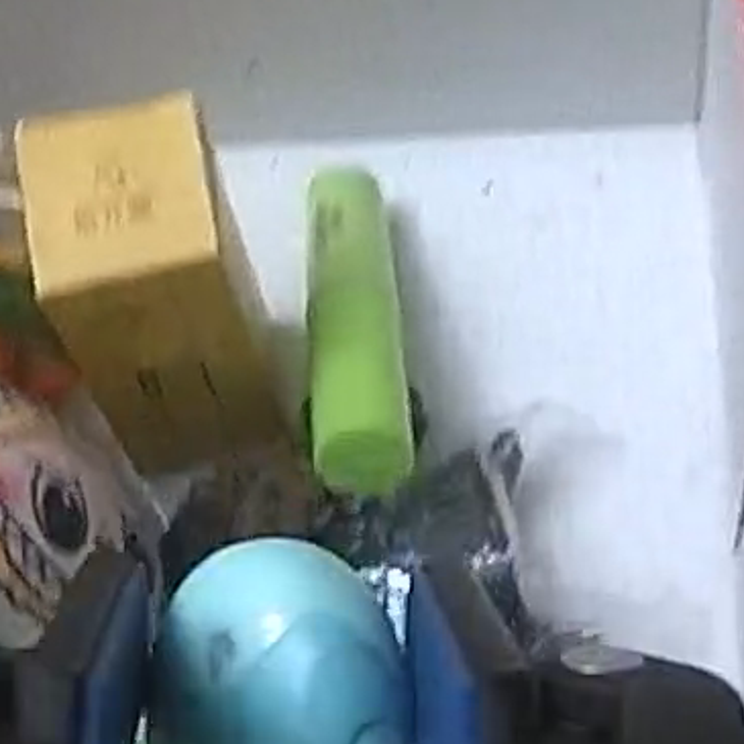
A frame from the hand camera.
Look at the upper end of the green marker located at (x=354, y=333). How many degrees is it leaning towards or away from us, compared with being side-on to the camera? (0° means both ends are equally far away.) 48 degrees away
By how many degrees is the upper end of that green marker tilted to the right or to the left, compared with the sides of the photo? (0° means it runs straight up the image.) 4 degrees left
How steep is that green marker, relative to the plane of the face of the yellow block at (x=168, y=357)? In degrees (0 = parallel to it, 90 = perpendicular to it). 75 degrees
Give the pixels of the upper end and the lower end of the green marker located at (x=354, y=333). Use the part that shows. (x=343, y=167) and (x=365, y=499)
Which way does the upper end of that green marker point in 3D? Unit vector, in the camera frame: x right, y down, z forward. [-0.06, -0.70, 0.72]
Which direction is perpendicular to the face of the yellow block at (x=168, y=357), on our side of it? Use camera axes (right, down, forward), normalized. [0.19, 0.82, -0.54]
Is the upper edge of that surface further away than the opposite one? No
